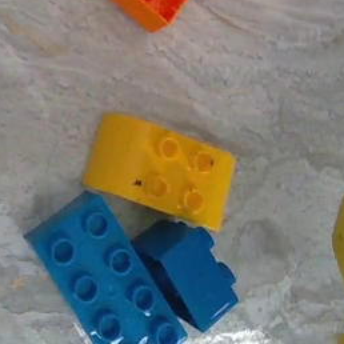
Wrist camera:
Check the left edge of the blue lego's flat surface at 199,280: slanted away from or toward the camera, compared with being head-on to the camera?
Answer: toward
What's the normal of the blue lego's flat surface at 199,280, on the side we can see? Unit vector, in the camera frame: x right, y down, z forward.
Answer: (0.42, 0.04, -0.90)
